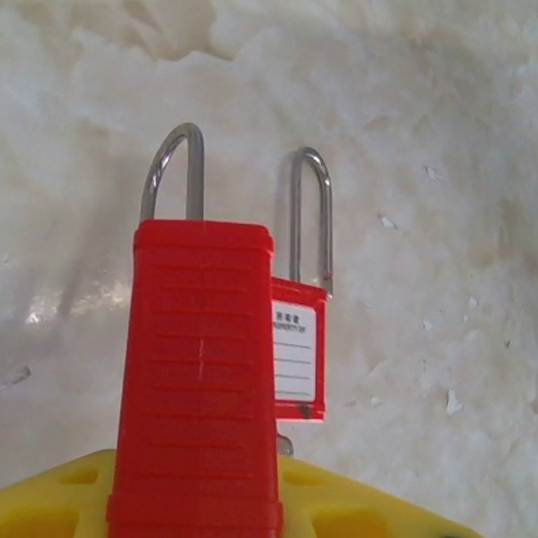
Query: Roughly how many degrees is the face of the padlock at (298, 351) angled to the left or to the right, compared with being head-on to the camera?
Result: 47° right
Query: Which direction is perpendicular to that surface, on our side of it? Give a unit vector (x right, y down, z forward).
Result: (0.69, -0.15, -0.71)
